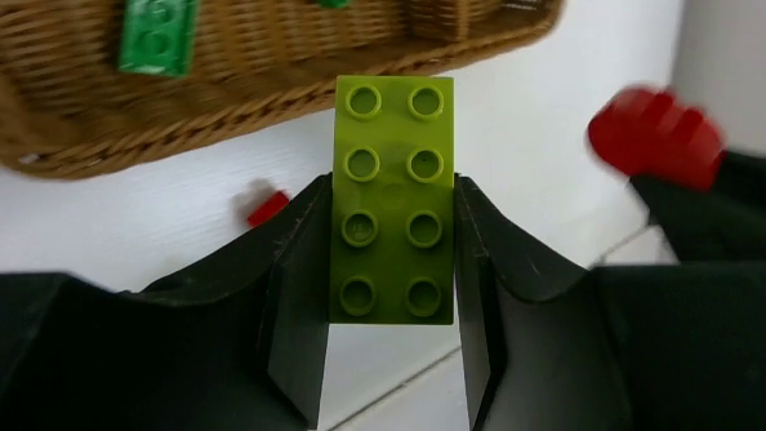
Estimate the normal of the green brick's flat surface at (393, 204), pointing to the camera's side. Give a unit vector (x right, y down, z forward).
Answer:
x=-0.03, y=-0.01, z=-1.00
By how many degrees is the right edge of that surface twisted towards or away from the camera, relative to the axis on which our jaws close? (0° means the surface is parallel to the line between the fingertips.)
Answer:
2° away
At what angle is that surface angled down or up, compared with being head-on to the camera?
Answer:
2° up
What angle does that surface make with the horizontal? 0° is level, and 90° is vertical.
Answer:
48°
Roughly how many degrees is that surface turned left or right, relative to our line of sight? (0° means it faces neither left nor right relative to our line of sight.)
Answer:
1° left
